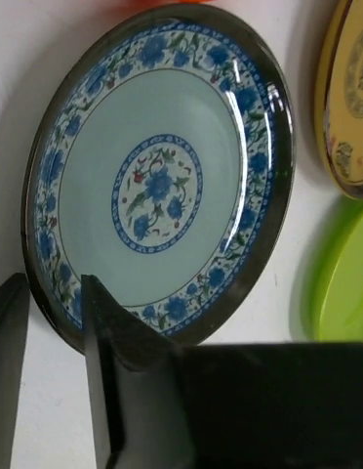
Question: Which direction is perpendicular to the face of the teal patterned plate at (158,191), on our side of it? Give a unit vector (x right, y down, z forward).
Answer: x=0.69, y=0.25, z=-0.67

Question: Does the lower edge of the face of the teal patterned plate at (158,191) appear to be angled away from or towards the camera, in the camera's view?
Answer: Away

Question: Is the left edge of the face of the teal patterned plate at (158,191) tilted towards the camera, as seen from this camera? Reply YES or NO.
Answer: YES

